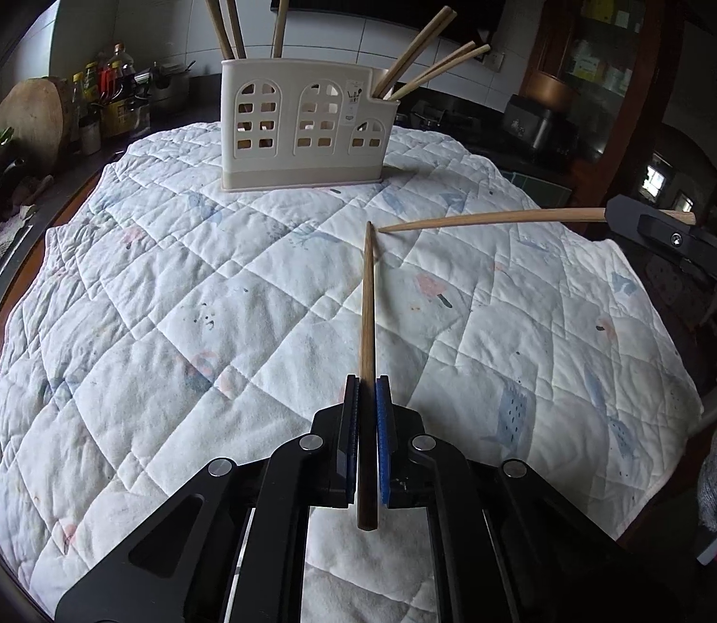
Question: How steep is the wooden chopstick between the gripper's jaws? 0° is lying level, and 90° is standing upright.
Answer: 11 degrees.

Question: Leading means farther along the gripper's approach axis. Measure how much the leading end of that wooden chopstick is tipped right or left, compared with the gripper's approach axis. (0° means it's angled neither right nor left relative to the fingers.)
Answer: Right by 1 degree.

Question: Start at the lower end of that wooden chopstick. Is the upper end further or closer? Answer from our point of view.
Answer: Further.

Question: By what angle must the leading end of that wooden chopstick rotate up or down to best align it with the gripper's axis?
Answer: Turn it down by 21 degrees.

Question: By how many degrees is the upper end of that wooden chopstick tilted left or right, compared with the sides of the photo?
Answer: 0 degrees.

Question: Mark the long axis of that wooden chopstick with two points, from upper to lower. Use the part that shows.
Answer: (369, 221) and (366, 530)

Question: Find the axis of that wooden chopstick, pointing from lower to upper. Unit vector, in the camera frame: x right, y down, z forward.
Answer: [0.03, -0.59, 0.80]

